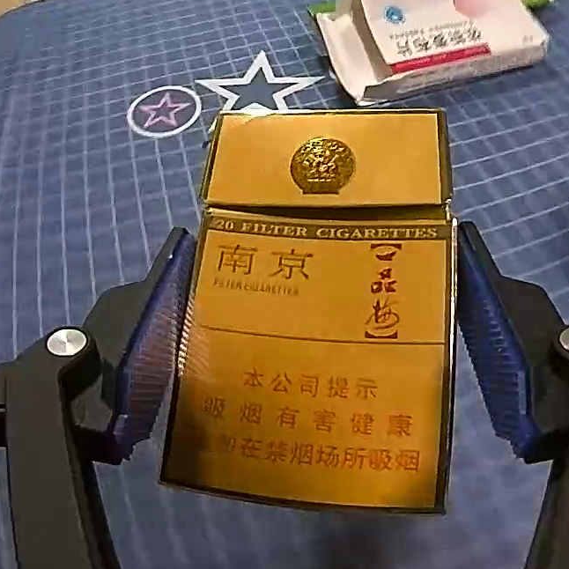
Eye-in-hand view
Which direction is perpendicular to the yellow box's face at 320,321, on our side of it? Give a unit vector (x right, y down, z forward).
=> [-0.18, -0.23, -0.96]
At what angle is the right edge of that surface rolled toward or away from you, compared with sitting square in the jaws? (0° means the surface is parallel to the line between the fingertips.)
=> Toward me by 8 deg
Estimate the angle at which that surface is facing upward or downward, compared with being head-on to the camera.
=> Upward by 9 deg
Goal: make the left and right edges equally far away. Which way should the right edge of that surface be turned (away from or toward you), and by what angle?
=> Turn it away from me by 7 deg
